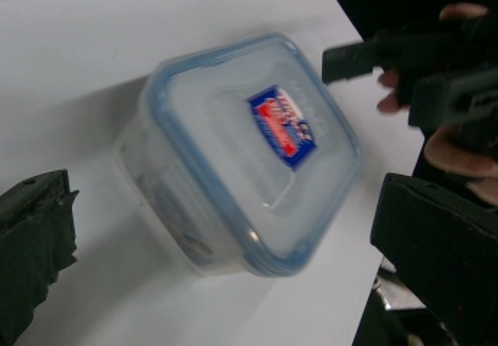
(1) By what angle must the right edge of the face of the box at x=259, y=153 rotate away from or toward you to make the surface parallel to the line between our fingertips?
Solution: turn it toward me by 33 degrees
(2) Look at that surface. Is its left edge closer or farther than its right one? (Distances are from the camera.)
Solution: closer
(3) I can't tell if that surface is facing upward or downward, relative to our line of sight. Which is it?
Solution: upward
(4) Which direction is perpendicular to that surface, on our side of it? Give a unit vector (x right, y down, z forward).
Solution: (0.67, -0.34, -0.66)
